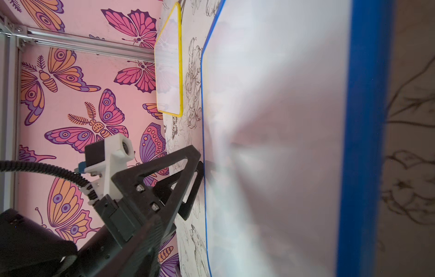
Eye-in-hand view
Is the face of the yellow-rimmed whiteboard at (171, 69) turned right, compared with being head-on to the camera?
no
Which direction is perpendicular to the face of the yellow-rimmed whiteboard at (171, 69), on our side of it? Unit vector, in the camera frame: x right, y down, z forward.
x=-0.86, y=0.08, z=-0.50
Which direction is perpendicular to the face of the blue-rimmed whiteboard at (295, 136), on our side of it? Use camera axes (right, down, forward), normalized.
x=-0.87, y=0.09, z=-0.49
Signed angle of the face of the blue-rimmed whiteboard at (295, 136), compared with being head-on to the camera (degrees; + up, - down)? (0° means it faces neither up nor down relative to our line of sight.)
-6
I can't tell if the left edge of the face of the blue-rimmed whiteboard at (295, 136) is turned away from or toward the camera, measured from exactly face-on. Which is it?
away
